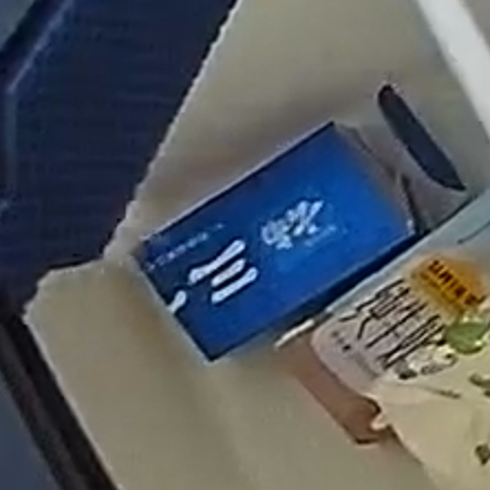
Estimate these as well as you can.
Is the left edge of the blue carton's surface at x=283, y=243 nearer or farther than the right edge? farther
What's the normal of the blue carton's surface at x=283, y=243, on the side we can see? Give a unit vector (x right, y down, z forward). (-0.37, -0.10, -0.92)
